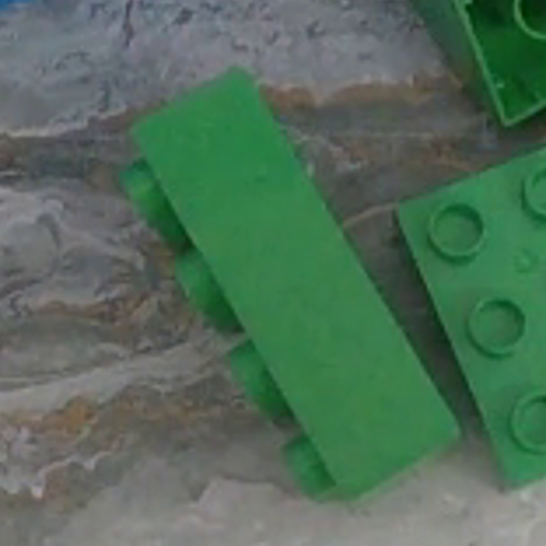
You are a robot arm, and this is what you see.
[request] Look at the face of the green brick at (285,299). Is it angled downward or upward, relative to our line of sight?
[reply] up
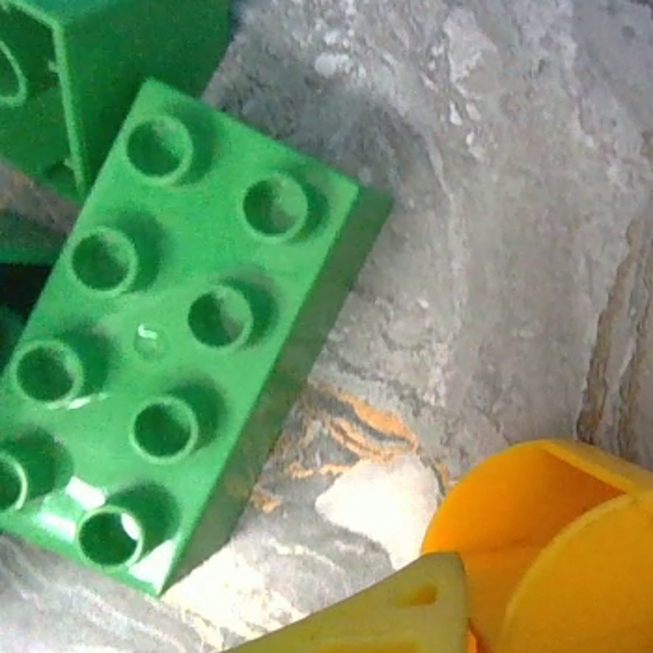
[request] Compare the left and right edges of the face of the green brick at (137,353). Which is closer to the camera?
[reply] right
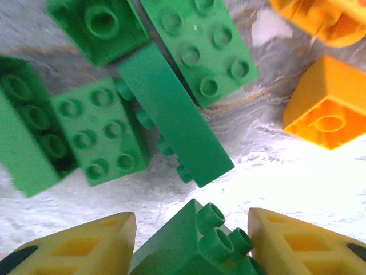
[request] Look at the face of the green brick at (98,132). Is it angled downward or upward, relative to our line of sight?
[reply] down
